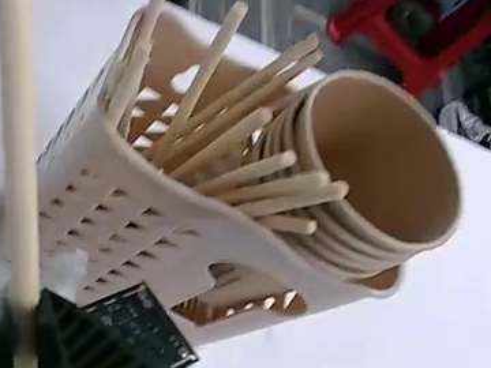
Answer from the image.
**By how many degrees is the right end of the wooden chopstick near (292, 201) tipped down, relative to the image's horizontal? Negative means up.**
-12

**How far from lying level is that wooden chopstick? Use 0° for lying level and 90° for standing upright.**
73 degrees.

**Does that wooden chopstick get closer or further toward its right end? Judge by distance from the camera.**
Closer.

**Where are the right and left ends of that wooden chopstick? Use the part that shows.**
(348, 189) and (238, 213)

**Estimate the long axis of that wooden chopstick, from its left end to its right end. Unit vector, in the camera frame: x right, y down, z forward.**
[0.79, -0.21, -0.58]

